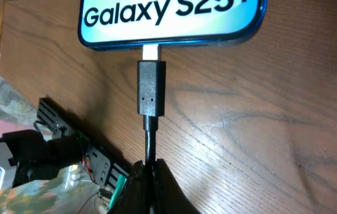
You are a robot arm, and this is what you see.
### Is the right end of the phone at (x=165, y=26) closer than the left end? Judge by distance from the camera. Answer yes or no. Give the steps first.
Ends: right (x=262, y=26); left (x=77, y=27)
Axis, left to right (right, down, forward): [0.96, 0.15, -0.25]
Result: yes

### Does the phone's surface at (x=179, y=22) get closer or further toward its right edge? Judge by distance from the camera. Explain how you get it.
Normal (right, down, forward): [-0.27, 0.10, -0.96]
Result: closer

